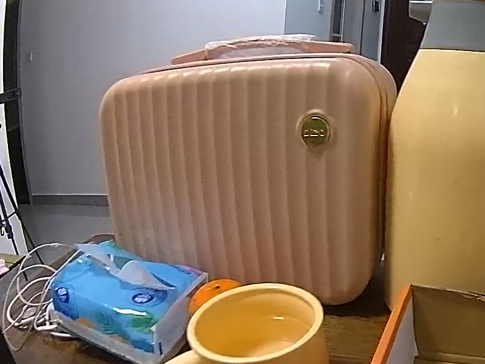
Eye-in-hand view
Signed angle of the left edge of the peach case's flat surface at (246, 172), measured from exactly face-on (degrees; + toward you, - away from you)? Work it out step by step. Normal (right, down, forward): [-0.44, 0.26, -0.86]
Result: -27
